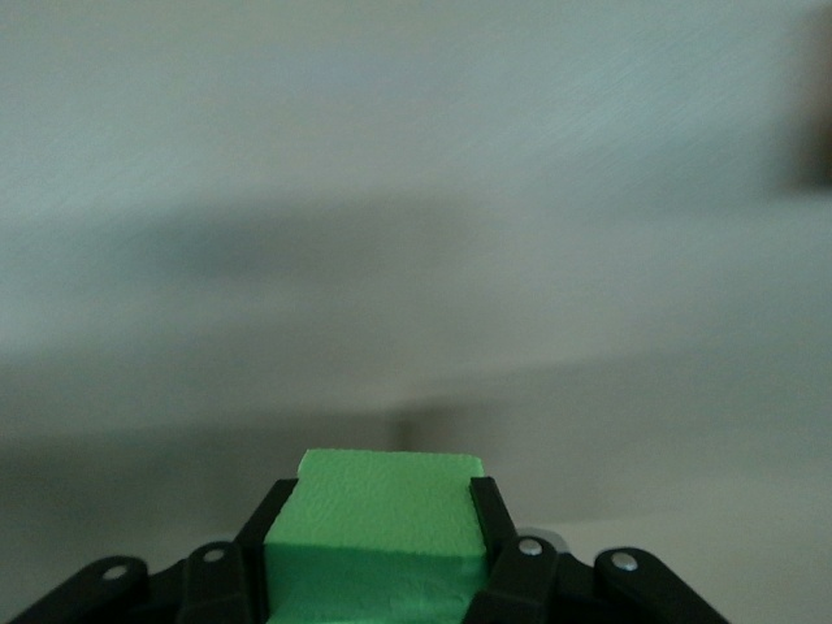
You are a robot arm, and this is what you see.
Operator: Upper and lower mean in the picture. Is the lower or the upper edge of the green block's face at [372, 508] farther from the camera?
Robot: upper
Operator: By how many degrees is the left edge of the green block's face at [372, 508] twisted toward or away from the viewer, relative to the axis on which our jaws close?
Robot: 2° toward
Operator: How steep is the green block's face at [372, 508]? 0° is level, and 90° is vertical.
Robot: 88°
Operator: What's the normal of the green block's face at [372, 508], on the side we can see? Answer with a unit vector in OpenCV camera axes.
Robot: [0.03, -0.97, -0.22]
